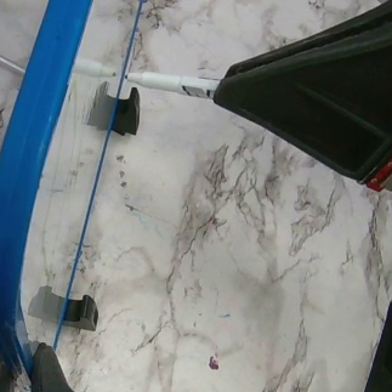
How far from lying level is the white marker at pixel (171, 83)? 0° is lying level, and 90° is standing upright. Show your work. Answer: Ends: left (126, 77); right (217, 90)
Axis, right to left (right, down, forward): x=-0.97, y=-0.24, z=0.10
Up: x=0.62, y=-0.34, z=-0.71
Result: 36°.
